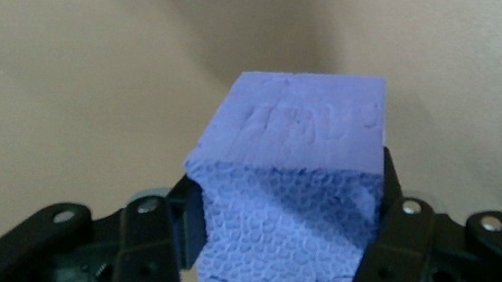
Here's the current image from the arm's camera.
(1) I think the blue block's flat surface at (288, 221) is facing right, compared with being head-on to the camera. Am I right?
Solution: no
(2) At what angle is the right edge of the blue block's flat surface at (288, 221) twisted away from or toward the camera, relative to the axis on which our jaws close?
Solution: 8° toward
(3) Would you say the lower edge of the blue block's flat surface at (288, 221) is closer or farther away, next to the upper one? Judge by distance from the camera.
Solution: farther away
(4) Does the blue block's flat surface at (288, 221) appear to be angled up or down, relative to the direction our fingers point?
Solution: down
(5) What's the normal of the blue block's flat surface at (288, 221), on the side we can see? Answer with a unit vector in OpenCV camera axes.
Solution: [-0.28, 0.53, -0.80]
